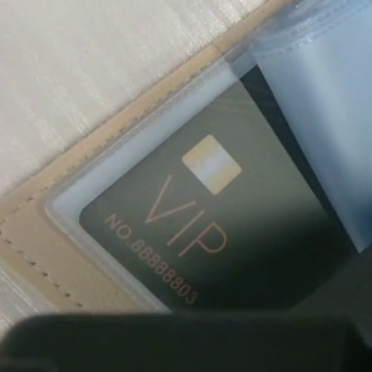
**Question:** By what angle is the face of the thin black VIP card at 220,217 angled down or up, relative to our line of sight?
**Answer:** Down by 6 degrees.

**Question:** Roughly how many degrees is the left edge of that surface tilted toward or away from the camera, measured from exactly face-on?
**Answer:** Toward the camera by 9 degrees.

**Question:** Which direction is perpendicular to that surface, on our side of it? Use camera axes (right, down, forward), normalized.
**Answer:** [0.10, 0.06, -0.99]

